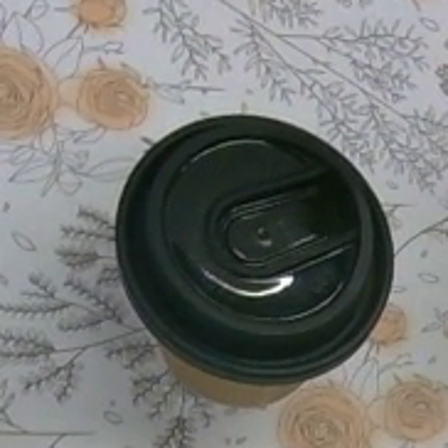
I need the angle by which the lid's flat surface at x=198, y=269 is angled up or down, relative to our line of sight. up by 23°
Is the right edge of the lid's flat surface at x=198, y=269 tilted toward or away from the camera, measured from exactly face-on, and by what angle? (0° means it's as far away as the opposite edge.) away by 6°
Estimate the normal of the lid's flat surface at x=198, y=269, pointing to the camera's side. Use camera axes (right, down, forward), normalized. x=0.12, y=-0.42, z=-0.90
